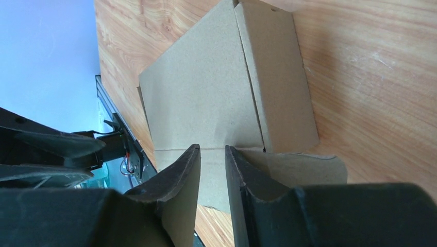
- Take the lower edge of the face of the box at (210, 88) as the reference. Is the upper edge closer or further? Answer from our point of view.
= closer
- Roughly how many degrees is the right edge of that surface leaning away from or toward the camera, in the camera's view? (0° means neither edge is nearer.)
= toward the camera by 53 degrees
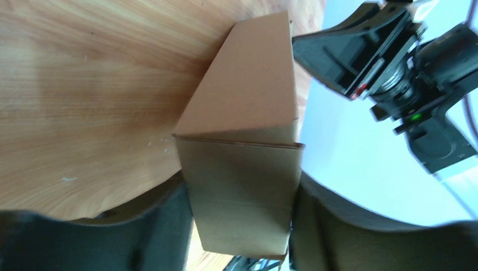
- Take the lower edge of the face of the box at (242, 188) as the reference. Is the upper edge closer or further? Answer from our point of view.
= closer
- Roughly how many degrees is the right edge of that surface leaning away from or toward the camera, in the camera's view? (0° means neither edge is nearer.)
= toward the camera by 9 degrees
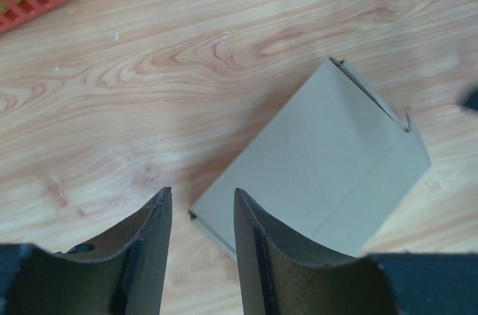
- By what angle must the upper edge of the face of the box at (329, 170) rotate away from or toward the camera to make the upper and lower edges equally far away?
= turn it away from the camera by 4 degrees
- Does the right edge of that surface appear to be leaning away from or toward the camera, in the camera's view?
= away from the camera
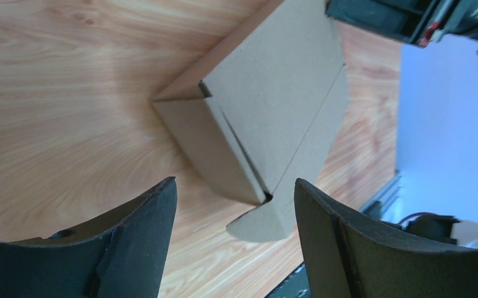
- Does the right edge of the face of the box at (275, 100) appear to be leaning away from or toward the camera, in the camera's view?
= away from the camera
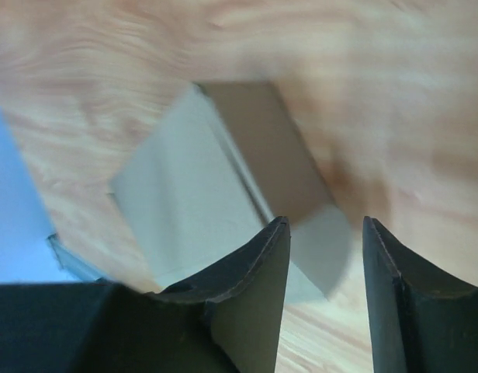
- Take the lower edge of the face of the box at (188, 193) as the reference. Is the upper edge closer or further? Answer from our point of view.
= closer
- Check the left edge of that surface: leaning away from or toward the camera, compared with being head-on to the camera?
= away from the camera
